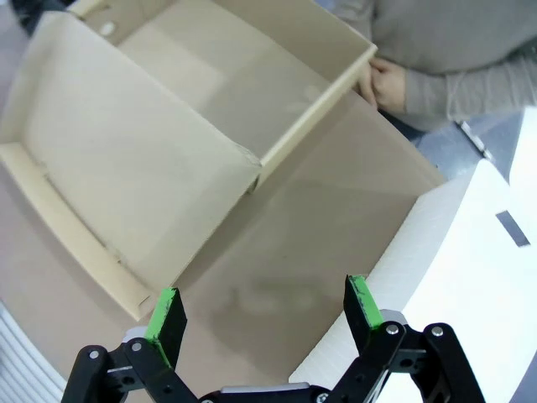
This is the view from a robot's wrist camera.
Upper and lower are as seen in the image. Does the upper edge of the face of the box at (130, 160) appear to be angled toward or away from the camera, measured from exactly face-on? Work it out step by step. Normal (right, down, forward): [-0.25, 0.28, -0.93]
Result: Toward.
